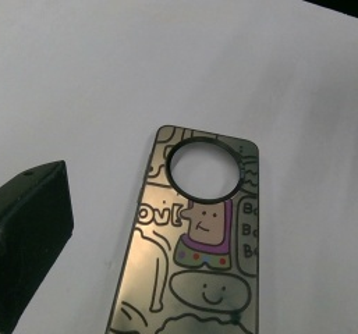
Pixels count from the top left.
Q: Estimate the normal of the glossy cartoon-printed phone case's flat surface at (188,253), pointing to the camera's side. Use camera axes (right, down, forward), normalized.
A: x=0.10, y=-0.55, z=-0.83
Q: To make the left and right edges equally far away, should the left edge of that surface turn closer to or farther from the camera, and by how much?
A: turn it farther from the camera by 7 deg
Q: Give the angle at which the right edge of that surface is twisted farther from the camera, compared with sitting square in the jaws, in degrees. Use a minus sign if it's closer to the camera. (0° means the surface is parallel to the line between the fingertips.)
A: 7
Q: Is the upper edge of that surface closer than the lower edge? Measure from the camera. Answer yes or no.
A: no
